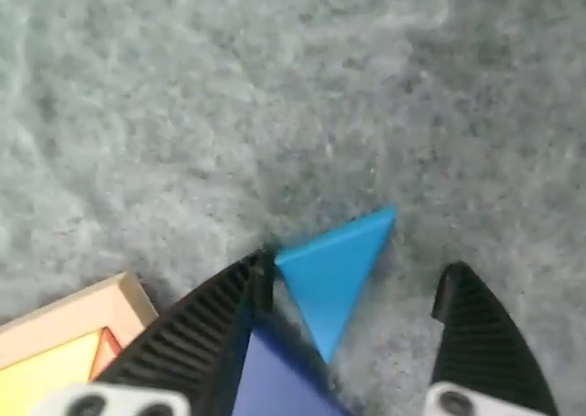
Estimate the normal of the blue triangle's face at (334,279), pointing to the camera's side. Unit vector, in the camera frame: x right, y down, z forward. (-0.08, 0.28, -0.96)
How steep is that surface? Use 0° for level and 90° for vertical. 2°
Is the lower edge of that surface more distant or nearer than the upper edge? more distant
